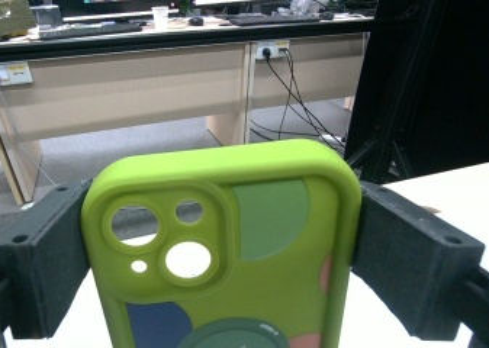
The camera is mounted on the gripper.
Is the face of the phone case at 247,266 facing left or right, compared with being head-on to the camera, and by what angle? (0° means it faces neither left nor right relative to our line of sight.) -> 15° right.
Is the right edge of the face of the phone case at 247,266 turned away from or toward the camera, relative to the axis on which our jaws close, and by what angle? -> 3° away from the camera.
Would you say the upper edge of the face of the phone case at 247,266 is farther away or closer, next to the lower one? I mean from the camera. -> Closer.
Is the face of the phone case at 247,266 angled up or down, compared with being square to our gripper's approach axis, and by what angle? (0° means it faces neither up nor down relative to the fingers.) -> 4° down.
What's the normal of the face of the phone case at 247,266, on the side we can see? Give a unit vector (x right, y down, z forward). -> (0.21, 0.37, -0.91)
